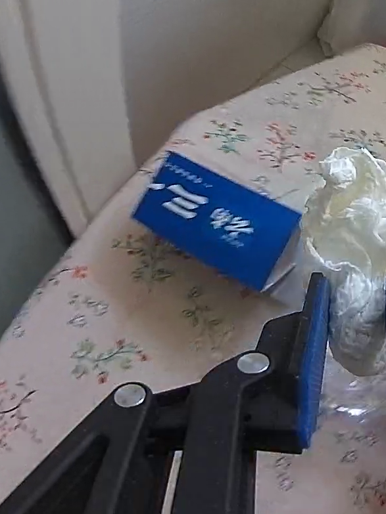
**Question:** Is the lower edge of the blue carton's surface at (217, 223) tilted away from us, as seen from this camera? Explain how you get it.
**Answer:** Normal (right, down, forward): (-0.25, -0.28, -0.93)
Result: no

